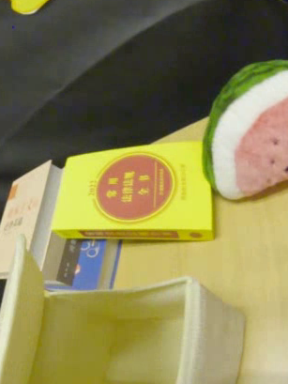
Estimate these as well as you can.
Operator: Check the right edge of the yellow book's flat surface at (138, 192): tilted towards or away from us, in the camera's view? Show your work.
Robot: Normal (right, down, forward): [-0.31, -0.51, -0.80]
Result: Towards
